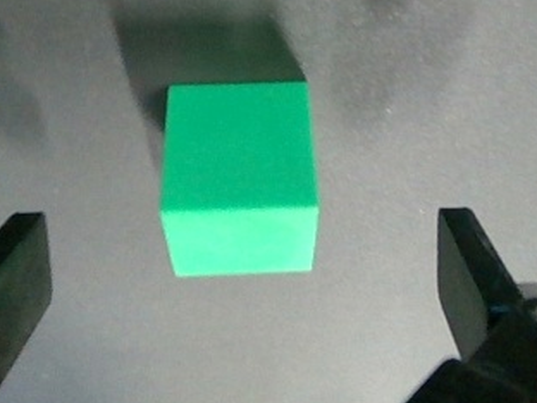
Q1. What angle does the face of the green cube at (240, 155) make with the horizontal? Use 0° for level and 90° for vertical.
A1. 87°

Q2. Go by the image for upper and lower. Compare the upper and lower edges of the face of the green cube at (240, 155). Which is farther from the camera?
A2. upper

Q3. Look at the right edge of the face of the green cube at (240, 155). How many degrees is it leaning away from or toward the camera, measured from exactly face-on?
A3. 3° toward

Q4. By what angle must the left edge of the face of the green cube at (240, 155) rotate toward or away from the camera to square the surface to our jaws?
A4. turn it 1° away from the camera

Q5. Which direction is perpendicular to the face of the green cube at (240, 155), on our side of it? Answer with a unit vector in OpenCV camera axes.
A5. [-0.02, -0.42, -0.91]

